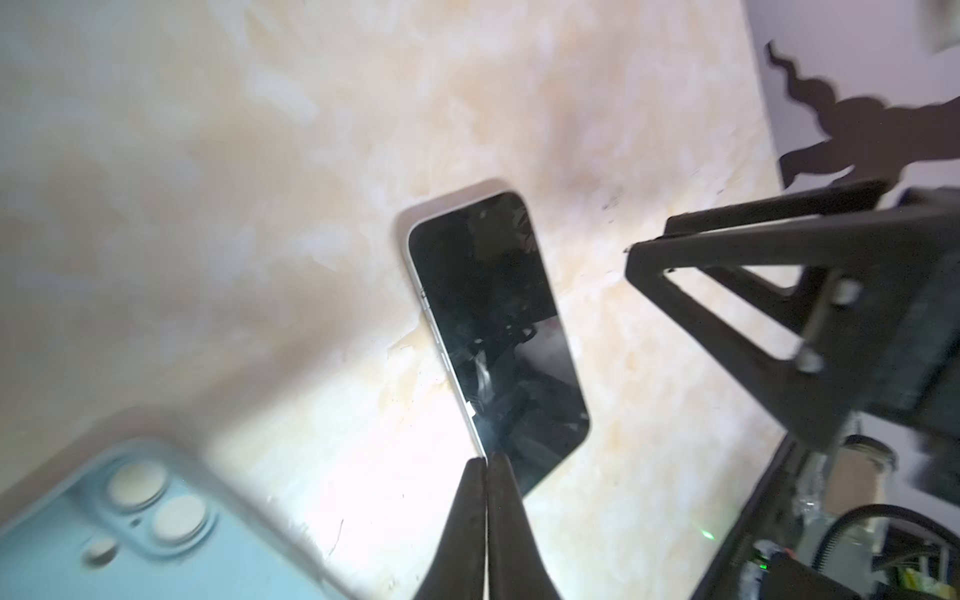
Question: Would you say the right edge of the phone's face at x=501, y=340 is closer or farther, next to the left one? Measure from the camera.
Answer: Farther

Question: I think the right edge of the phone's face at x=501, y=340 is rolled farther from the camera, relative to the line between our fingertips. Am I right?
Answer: Yes

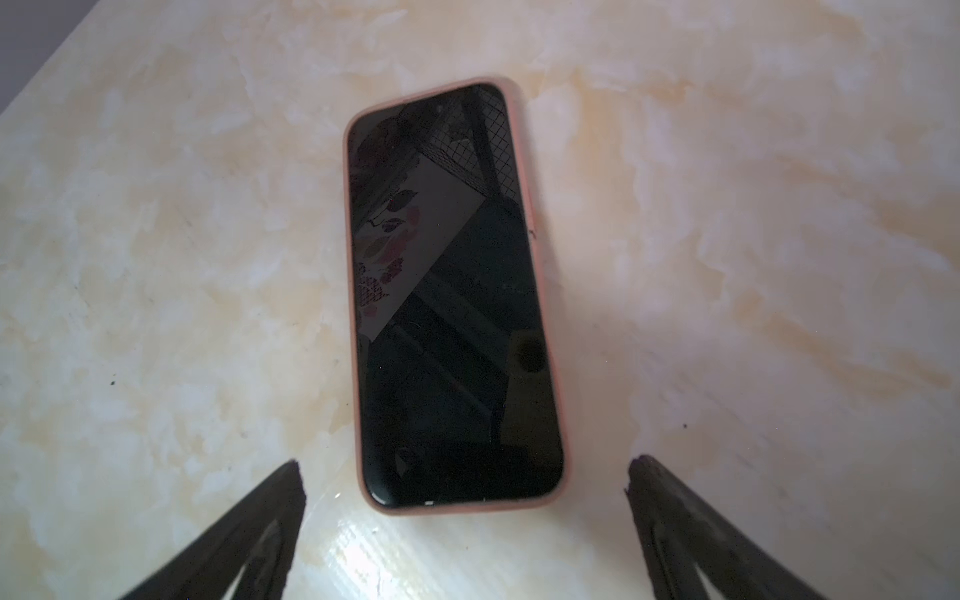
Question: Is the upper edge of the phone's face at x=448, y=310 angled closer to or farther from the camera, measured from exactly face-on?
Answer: Farther

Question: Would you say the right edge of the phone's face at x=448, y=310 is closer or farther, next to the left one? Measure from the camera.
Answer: Closer

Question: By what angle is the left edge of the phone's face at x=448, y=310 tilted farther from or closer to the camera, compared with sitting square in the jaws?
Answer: 11 degrees farther

